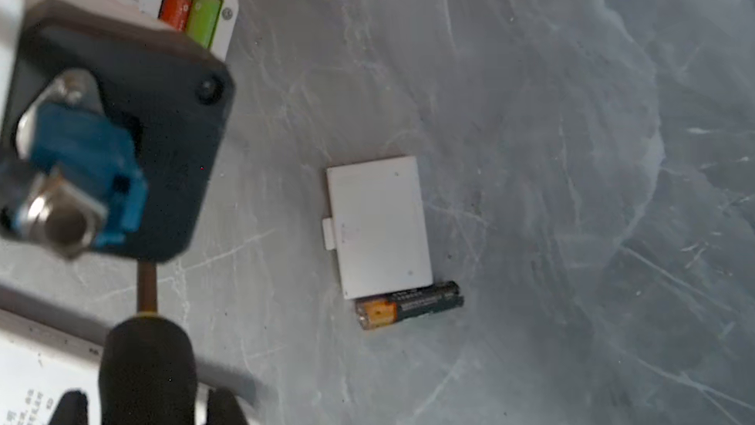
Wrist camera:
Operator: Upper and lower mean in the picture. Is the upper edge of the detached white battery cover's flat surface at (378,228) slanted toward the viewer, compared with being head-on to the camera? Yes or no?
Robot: yes
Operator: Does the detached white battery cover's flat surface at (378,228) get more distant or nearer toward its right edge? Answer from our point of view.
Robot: more distant
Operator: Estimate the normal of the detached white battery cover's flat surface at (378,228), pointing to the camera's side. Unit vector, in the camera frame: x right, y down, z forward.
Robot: x=0.45, y=0.11, z=-0.89
